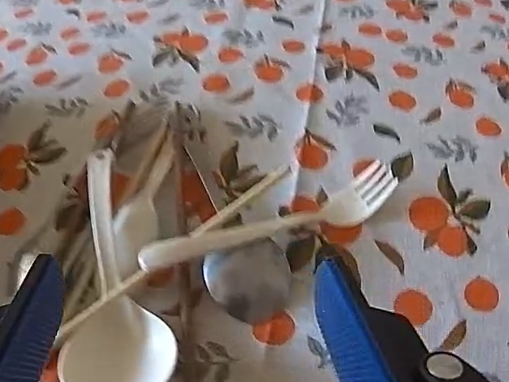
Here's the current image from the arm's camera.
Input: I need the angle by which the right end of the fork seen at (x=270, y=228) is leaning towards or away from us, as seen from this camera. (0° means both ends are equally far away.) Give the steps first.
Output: Ends: right (x=400, y=191); left (x=138, y=259)
Axis, left to right (right, down, forward): (0.87, -0.19, 0.45)
Result: 30° away
